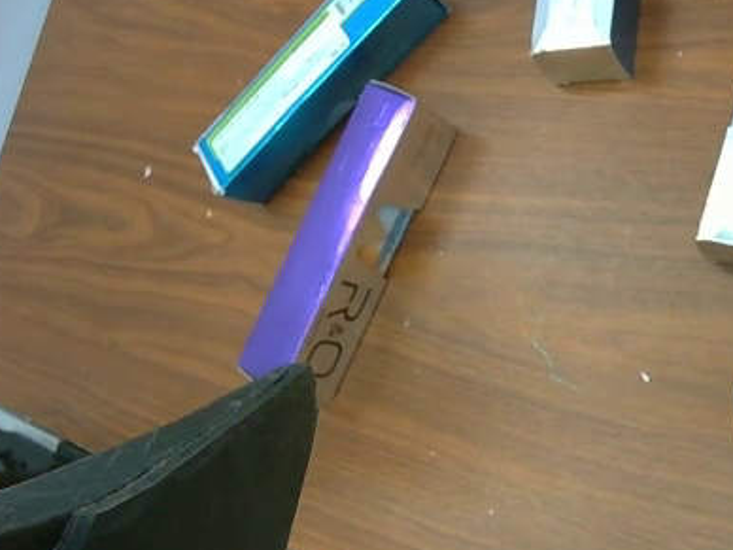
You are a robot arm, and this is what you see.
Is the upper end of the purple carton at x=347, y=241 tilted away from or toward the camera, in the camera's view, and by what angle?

3 deg toward

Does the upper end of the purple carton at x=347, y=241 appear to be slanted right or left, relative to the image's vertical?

right

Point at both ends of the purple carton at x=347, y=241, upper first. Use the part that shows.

x=410, y=96 and x=283, y=389

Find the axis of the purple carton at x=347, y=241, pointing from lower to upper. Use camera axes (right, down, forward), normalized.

[0.39, -0.92, -0.08]

